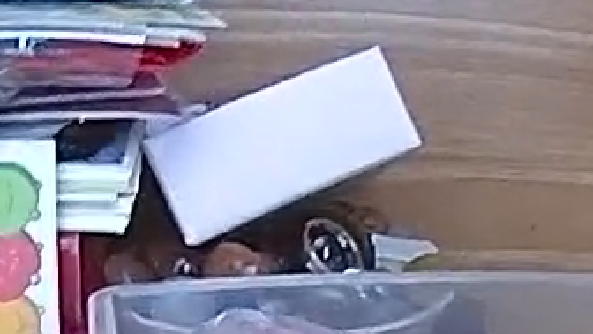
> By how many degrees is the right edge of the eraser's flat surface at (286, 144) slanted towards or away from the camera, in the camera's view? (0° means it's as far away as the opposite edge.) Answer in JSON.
{"direction": "away", "degrees": 6}
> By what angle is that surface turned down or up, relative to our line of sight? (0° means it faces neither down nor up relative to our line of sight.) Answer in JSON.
{"direction": "up", "degrees": 5}
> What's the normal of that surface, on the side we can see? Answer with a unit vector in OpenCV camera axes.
(0.11, -0.07, -0.99)
